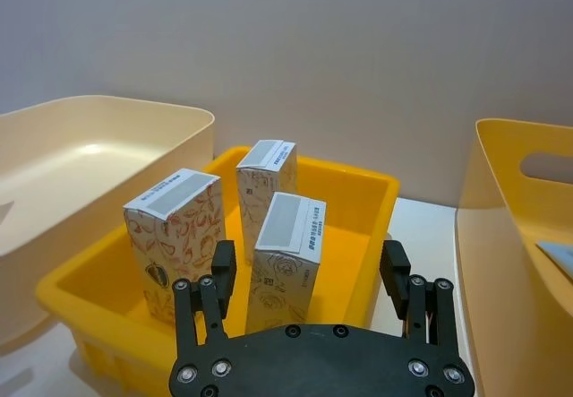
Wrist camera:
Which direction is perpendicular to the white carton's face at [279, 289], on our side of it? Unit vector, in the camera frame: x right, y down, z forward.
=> x=-0.19, y=0.51, z=-0.84
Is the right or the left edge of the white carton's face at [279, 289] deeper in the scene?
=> Left
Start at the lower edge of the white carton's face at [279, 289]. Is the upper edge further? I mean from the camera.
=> Nope
